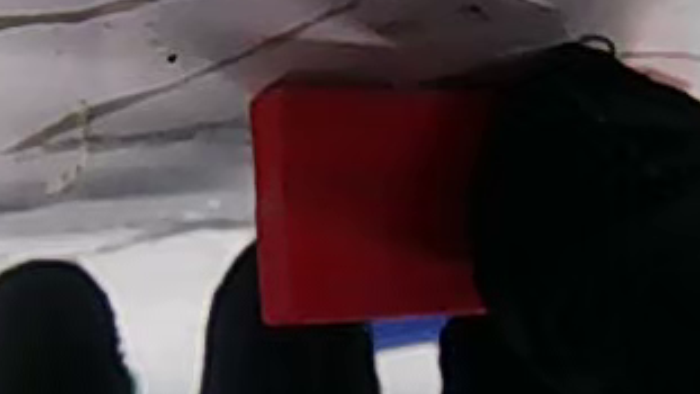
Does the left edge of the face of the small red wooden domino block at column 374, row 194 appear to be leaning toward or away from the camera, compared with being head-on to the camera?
Toward
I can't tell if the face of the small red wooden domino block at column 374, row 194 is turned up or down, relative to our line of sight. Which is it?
Down
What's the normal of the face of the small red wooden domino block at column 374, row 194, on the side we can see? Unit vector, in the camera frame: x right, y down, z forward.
x=0.26, y=0.15, z=-0.95
